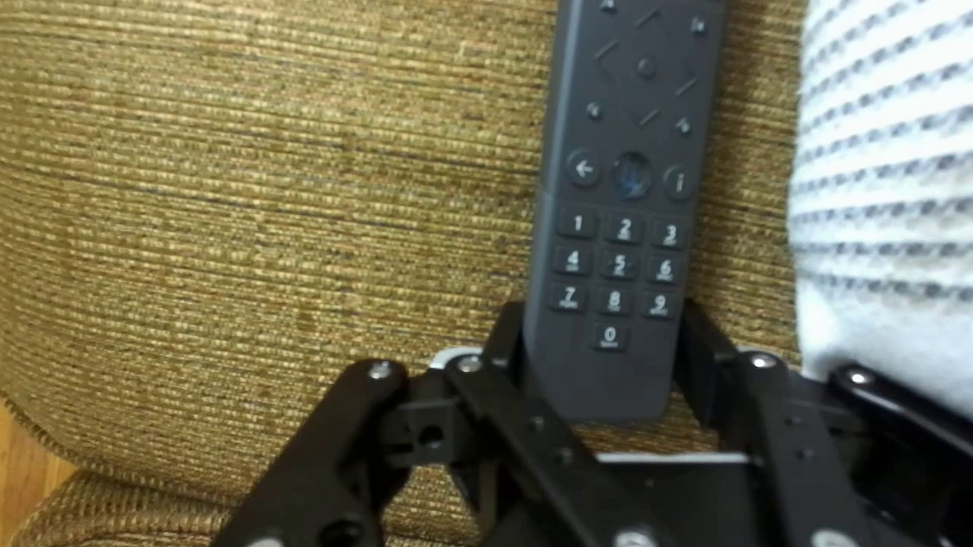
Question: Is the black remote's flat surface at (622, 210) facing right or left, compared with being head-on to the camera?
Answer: right

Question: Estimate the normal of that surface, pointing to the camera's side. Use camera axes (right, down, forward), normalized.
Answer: (0.11, 0.11, -0.99)

